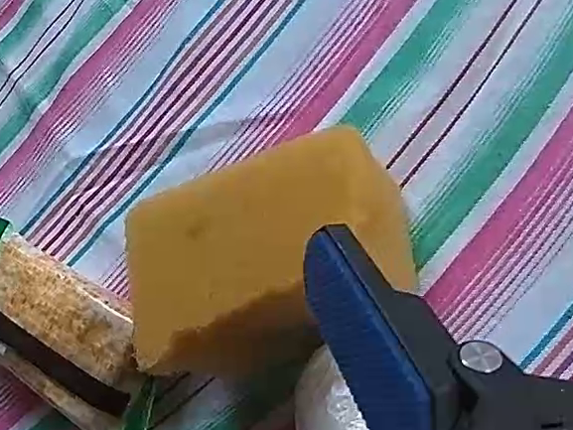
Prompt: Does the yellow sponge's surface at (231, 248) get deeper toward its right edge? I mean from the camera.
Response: no

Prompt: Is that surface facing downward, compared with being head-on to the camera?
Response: no

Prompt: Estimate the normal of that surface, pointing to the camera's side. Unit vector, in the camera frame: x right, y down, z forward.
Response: (-0.51, -0.34, -0.79)

